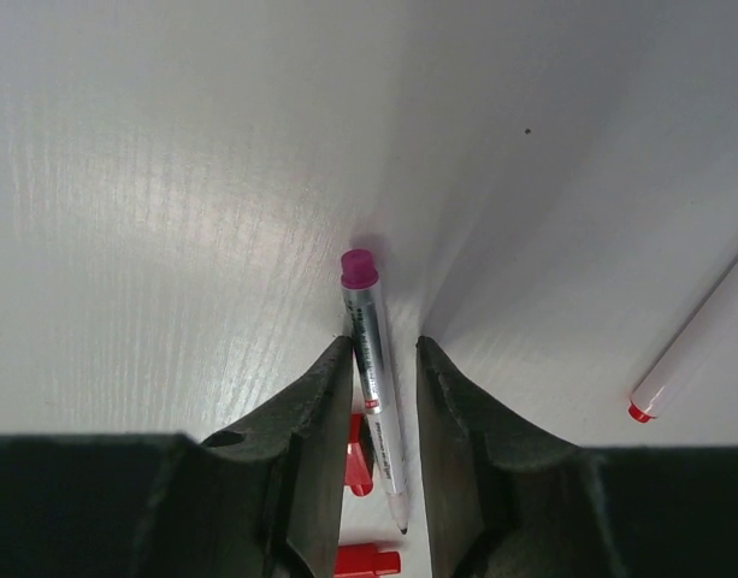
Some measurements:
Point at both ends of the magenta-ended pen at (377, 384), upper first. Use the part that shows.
(356, 249) and (402, 533)
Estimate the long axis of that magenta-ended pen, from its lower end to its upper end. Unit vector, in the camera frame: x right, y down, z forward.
[-0.13, -0.84, -0.52]
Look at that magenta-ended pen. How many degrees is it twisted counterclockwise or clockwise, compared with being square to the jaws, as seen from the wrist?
Counterclockwise by 7°
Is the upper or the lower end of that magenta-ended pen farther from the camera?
The lower end
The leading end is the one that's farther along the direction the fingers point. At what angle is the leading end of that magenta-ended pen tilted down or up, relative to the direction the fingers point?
Up by 71°
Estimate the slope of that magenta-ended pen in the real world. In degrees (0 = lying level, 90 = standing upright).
0°
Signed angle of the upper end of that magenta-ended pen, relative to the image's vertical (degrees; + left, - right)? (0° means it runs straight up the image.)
9
